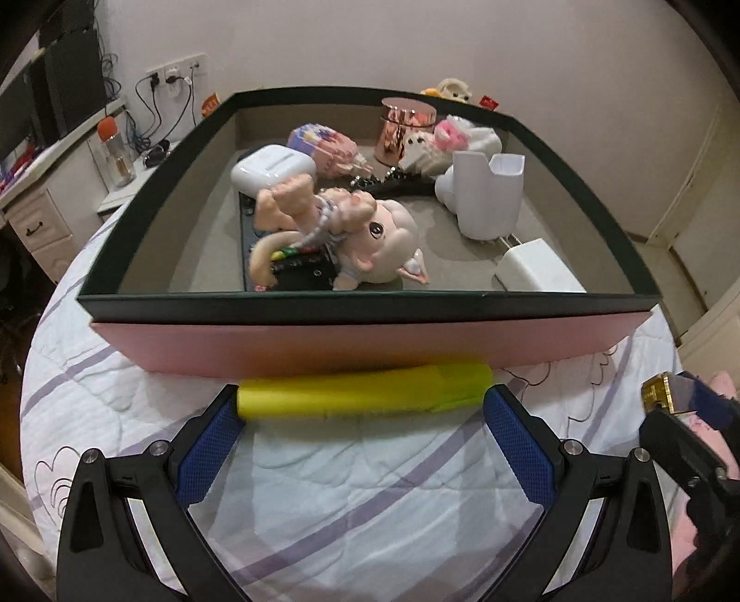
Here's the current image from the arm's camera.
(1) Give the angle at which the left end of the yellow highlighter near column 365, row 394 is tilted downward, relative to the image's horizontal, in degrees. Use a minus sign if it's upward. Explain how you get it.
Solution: Ends: left column 237, row 397; right column 492, row 378
Result: 4
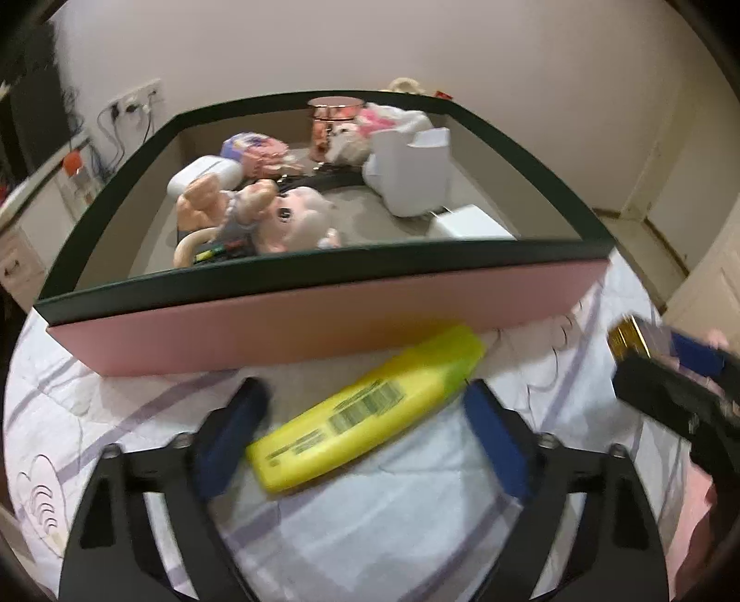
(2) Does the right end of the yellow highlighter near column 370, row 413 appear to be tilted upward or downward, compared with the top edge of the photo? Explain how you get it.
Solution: Ends: right column 477, row 337; left column 257, row 476
Result: up
